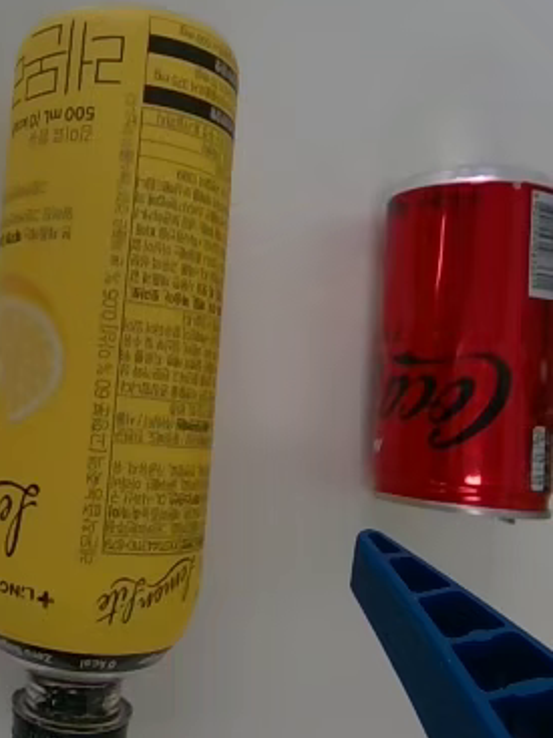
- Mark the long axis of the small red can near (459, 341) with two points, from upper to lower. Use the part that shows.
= (466, 169) and (451, 512)
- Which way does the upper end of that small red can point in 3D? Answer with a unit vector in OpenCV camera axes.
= x=0.07, y=-1.00, z=0.05
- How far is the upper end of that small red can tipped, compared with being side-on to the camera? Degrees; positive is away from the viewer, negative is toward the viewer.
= 6
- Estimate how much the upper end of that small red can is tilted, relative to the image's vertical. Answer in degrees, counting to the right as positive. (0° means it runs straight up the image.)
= 3
